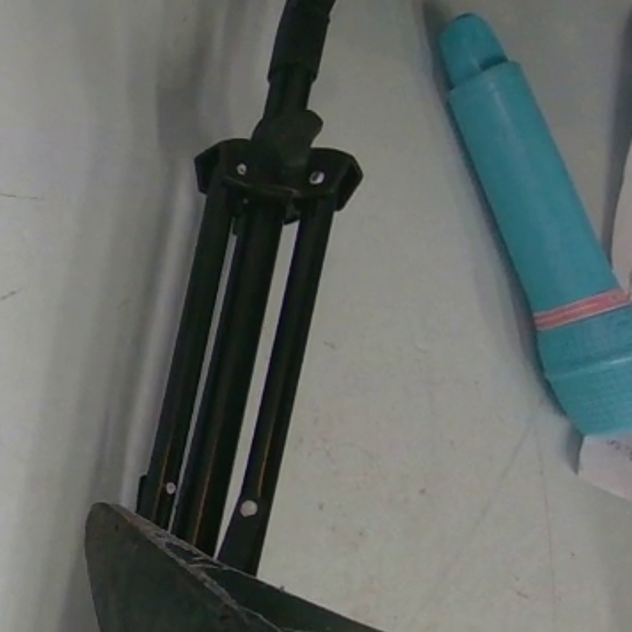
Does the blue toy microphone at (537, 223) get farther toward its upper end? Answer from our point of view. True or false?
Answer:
true
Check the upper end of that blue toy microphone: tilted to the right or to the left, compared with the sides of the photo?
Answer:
left
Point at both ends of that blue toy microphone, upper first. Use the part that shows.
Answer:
(469, 12) and (606, 435)
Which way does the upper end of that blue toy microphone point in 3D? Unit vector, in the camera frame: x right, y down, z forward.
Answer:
[-0.27, -0.96, 0.13]
